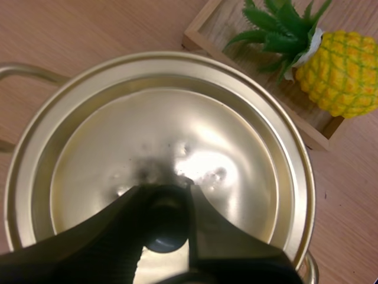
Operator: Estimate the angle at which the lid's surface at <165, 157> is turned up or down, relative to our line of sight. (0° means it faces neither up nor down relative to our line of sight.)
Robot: Down by 7 deg
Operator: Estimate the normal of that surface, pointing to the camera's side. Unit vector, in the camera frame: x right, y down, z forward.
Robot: (0.04, 0.06, -1.00)
